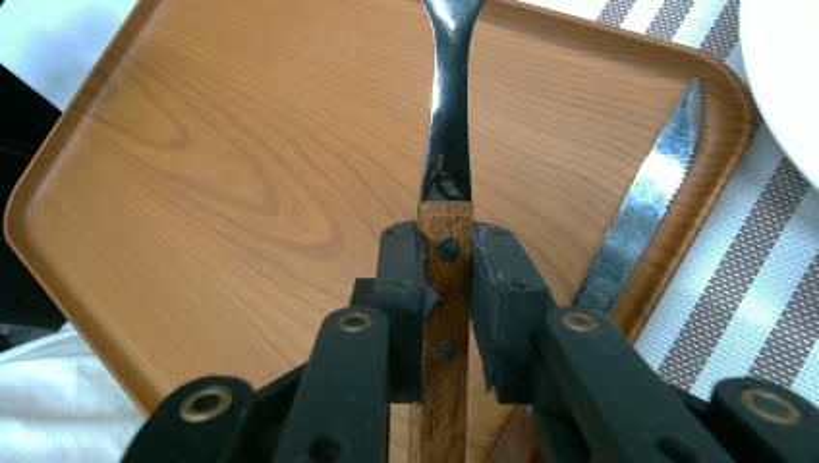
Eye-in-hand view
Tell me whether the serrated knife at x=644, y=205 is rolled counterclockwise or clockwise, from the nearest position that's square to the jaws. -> CW.
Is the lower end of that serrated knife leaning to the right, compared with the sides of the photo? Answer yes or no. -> No.
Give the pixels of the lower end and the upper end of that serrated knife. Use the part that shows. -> x=589, y=310 and x=707, y=84
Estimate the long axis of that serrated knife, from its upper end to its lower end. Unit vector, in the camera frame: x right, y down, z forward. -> [-0.49, 0.87, -0.07]
